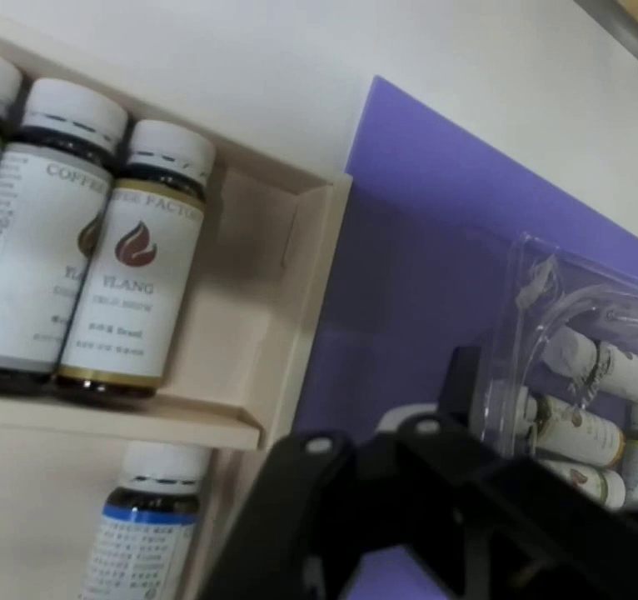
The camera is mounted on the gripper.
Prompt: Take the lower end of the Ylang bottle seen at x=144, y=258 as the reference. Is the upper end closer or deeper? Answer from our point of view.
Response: Deeper.

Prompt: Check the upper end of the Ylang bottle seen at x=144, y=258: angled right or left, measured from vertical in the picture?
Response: Right.

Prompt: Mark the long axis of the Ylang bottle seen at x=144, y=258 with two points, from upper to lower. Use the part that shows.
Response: x=177, y=125 and x=110, y=396

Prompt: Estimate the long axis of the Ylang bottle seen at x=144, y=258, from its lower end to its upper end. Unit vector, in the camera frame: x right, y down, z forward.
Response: (0.18, -0.98, 0.13)

